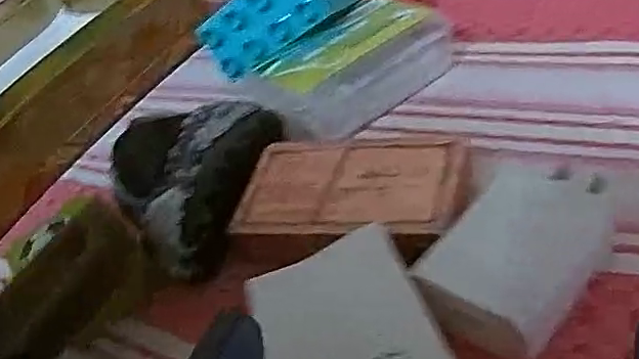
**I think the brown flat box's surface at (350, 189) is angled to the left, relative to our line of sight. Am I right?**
yes

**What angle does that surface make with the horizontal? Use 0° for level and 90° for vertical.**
3°

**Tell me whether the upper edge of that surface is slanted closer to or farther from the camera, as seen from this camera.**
farther

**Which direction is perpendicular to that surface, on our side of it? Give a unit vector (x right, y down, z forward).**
(-0.34, -0.69, -0.64)

